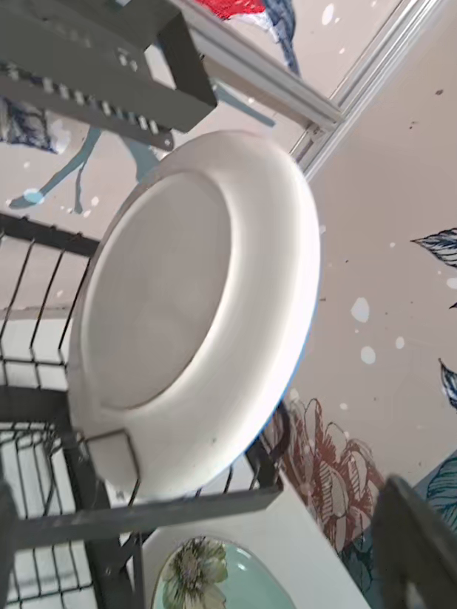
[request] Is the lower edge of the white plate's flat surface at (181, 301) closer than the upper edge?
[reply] Yes.
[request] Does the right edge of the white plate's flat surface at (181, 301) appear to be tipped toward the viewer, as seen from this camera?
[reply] Yes.
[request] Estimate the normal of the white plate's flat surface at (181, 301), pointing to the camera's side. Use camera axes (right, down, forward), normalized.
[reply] [-0.66, -0.30, -0.69]
